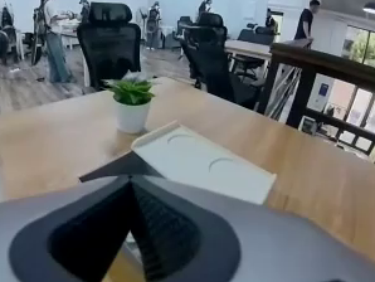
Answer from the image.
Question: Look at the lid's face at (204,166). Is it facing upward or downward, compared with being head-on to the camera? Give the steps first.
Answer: Normal (right, down, forward): [0.18, -0.78, -0.60]
Result: upward

